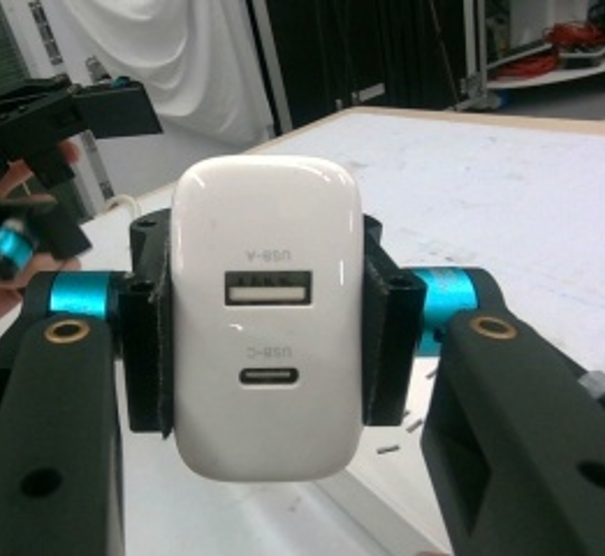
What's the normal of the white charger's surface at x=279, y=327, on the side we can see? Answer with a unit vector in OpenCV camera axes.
(0.12, 0.06, -0.99)

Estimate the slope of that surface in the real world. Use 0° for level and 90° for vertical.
65 degrees

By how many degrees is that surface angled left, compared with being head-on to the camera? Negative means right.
-4

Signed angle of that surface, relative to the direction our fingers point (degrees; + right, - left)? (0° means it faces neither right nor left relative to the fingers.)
-4

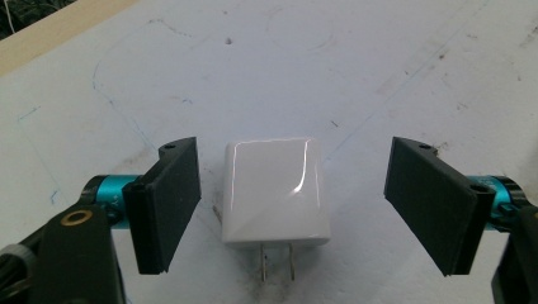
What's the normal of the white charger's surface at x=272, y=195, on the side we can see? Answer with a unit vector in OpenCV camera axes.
(-0.04, -0.46, -0.89)

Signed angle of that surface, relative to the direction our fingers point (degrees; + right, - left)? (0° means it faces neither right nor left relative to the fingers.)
-4

